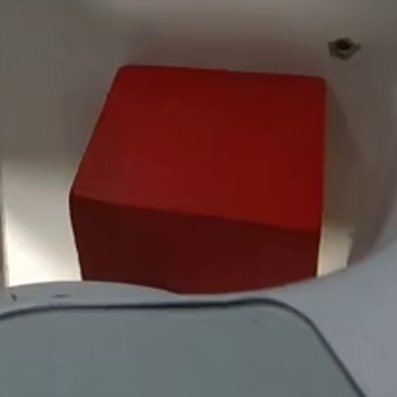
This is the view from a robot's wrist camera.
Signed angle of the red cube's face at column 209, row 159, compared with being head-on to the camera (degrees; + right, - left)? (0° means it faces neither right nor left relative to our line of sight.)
3
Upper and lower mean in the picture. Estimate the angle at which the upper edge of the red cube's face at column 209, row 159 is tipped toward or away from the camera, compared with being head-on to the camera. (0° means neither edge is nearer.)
49 degrees away
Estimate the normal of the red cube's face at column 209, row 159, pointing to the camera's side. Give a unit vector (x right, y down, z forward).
[0.03, -0.71, -0.70]
